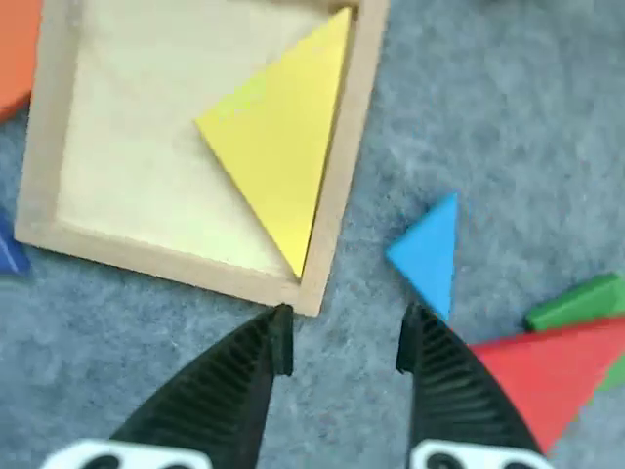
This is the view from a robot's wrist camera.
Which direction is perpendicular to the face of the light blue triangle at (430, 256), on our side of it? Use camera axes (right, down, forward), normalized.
(-0.06, 0.09, -0.99)
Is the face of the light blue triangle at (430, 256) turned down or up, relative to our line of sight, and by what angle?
Down by 8 degrees
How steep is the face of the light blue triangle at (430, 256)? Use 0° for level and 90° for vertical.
2 degrees
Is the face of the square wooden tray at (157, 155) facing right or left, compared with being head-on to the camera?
Left
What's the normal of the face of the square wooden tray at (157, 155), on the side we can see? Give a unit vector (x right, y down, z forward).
(-0.09, 0.12, -0.99)
